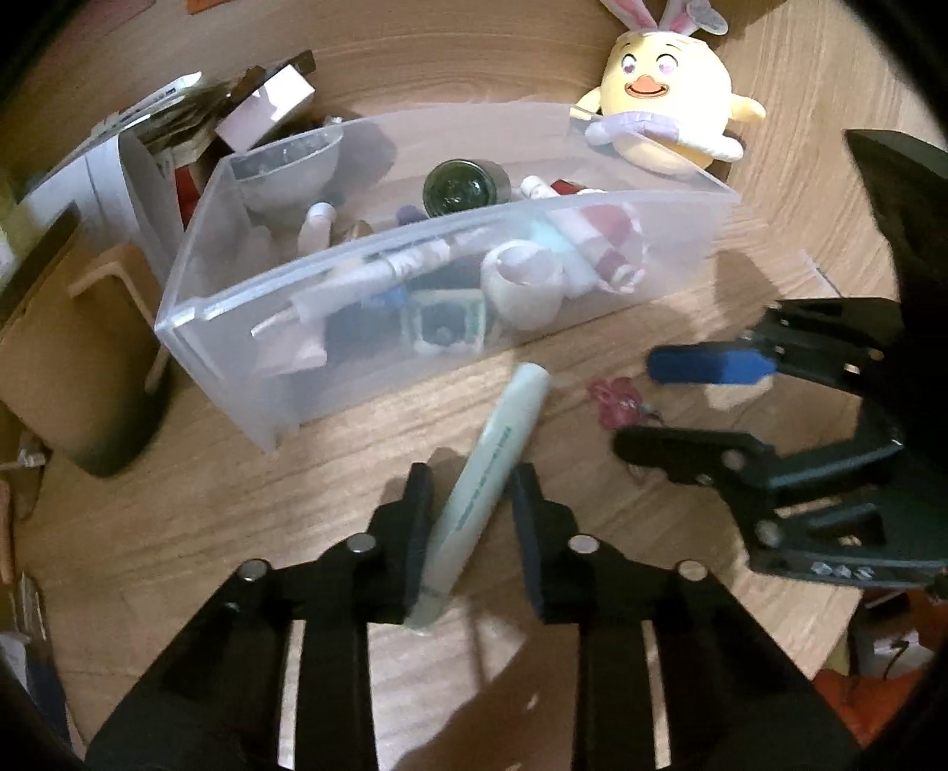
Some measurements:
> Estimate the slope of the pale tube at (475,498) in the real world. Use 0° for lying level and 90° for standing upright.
1°.
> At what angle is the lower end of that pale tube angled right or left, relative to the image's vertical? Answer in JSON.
{"direction": "left", "degrees": 25}
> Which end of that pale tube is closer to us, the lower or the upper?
The lower end.
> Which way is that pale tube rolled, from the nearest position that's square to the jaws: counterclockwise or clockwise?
Clockwise.
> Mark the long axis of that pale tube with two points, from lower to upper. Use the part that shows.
(411,628) and (535,364)
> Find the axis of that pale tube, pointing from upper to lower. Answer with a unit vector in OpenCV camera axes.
x=-0.41, y=0.76, z=-0.50
